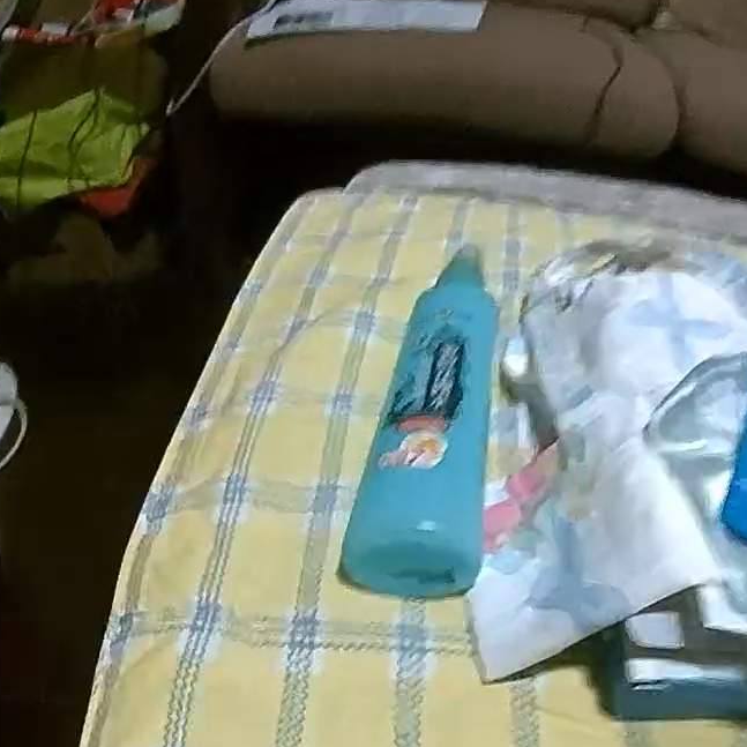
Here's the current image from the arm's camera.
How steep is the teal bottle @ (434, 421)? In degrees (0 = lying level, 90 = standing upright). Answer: 0°.
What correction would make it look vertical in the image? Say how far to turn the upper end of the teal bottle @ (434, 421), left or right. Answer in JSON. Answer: {"turn": "left", "degrees": 11}
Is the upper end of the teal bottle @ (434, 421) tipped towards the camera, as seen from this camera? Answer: No.
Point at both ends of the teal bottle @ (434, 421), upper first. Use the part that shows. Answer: (472, 246) and (406, 597)
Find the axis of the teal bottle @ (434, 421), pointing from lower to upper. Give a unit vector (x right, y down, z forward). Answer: x=0.18, y=-0.59, z=0.79
